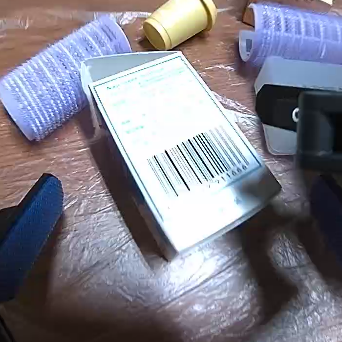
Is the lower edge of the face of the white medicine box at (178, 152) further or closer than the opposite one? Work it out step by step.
Normal (right, down, forward): [0.07, -0.36, -0.93]
Result: Closer
